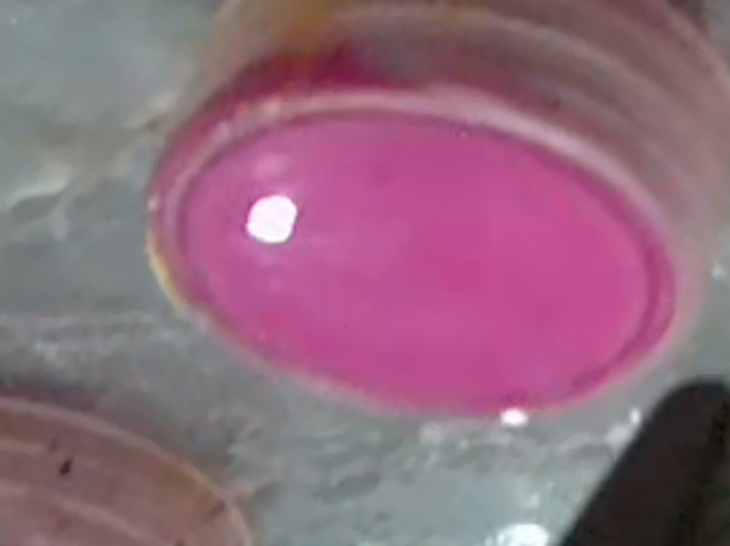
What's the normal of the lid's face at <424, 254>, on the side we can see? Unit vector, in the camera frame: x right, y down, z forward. x=-0.27, y=0.81, z=-0.52
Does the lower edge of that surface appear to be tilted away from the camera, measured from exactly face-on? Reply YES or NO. YES
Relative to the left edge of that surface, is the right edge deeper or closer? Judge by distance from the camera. closer
